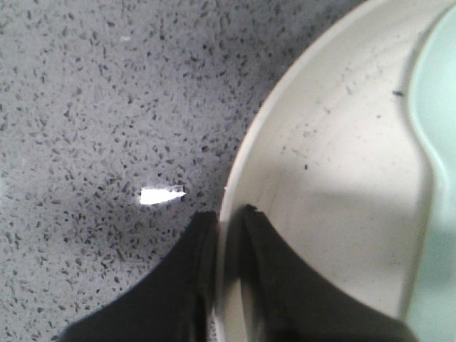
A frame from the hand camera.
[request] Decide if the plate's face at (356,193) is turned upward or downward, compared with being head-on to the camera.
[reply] down
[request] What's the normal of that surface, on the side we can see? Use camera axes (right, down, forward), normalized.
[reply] (-0.07, 0.17, -0.98)
